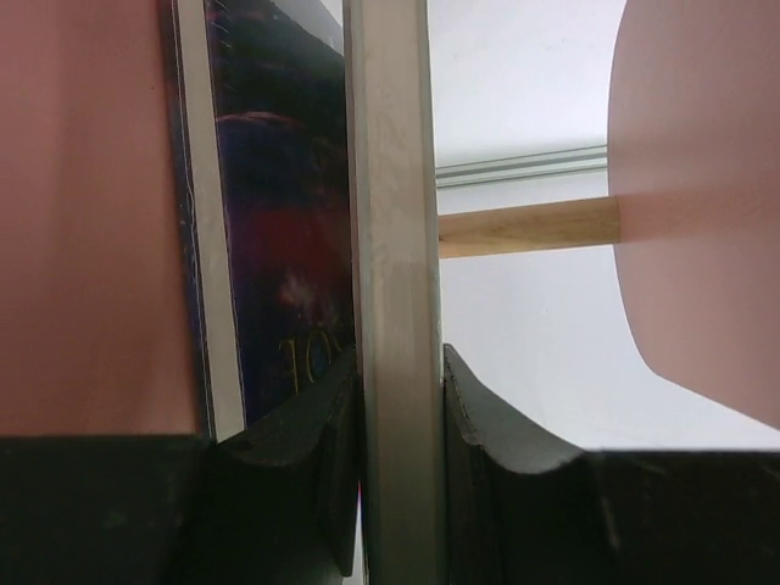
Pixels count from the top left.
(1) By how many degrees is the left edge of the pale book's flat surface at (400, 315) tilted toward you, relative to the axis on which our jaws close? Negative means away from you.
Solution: 5
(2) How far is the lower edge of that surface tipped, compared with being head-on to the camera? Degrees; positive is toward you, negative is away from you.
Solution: 0
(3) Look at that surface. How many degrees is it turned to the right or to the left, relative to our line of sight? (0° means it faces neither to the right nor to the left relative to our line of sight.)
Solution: 5° to the right
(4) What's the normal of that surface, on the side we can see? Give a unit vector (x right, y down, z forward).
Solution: [0.06, -0.05, -1.00]
